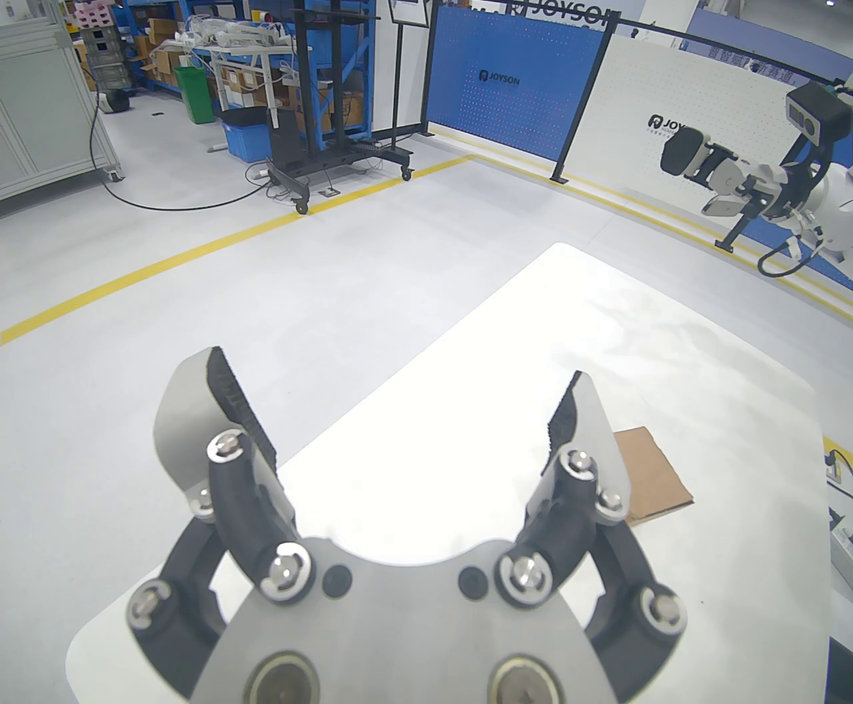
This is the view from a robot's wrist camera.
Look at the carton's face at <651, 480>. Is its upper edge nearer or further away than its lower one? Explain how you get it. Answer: Normal (right, down, forward): x=0.08, y=-0.62, z=-0.78
Result: Further away.
